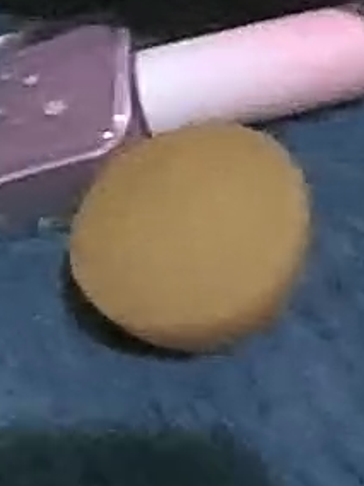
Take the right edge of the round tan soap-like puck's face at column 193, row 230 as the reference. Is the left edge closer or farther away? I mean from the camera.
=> farther away
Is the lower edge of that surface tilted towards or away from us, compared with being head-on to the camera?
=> towards
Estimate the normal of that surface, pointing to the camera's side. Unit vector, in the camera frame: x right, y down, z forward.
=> [-0.35, -0.55, -0.76]
